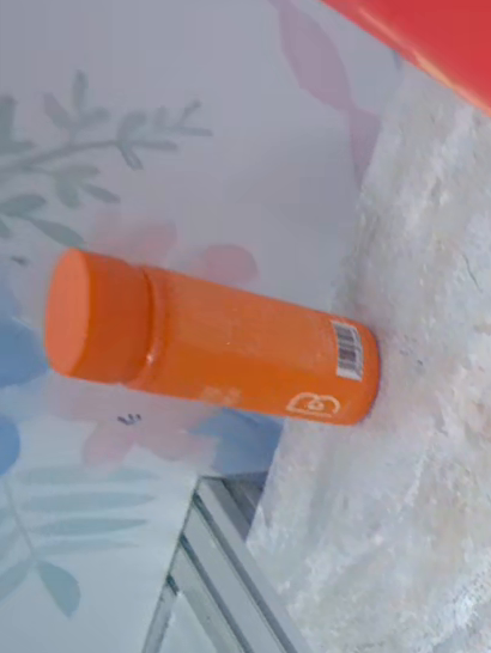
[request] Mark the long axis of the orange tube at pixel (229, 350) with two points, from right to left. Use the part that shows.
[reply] (378, 385) and (46, 306)
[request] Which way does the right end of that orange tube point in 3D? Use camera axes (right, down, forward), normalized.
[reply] [0.92, 0.21, 0.32]
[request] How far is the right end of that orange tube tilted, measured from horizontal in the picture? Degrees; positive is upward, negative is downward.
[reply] -13
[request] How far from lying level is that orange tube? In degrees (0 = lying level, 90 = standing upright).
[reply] 88°
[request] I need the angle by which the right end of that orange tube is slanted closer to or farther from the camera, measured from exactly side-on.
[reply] 18° farther
